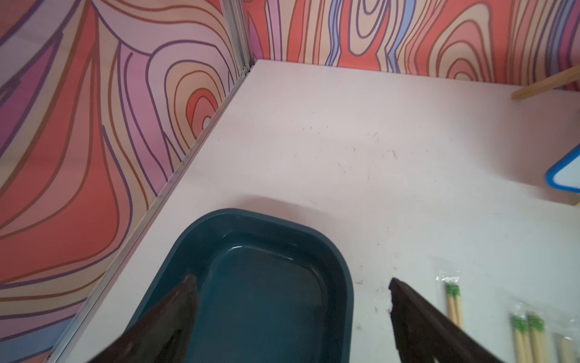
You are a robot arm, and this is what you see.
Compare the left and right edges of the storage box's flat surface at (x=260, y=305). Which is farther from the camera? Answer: left
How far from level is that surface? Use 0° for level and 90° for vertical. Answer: 0°
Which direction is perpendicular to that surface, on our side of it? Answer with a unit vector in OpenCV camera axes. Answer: (-0.08, -0.56, -0.83)
